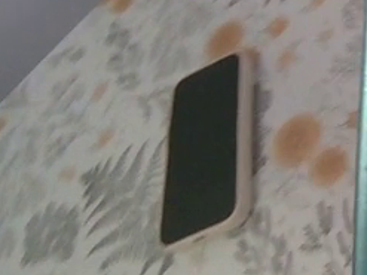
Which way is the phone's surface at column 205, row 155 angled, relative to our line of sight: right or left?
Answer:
Left
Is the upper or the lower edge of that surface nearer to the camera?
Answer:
The lower edge
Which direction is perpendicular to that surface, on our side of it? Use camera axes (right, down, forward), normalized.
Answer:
(-0.72, -0.39, -0.57)
